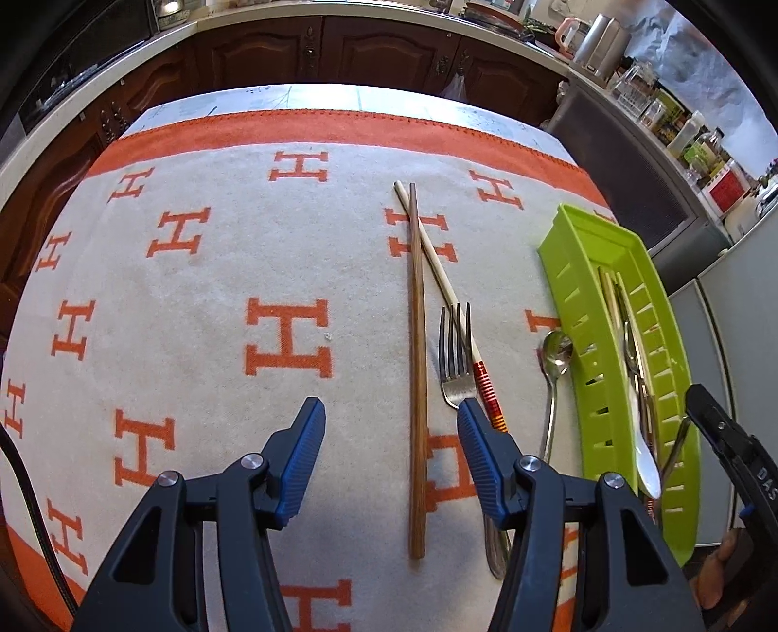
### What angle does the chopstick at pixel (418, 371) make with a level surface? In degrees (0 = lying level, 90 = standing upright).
1 degree.

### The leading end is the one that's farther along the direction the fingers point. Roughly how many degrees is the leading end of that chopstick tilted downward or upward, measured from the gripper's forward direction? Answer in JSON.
{"direction": "up", "degrees": 52}

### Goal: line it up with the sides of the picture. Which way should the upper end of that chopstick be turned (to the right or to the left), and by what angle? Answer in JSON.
{"turn": "none", "degrees": 0}

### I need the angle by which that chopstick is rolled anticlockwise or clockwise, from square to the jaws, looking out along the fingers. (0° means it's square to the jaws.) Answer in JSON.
{"direction": "clockwise", "degrees": 2}

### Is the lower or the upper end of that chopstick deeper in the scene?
Upper.

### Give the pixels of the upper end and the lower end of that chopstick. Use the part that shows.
(412, 182) and (415, 559)

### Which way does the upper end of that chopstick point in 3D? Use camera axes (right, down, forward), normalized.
x=0.02, y=-0.90, z=0.43

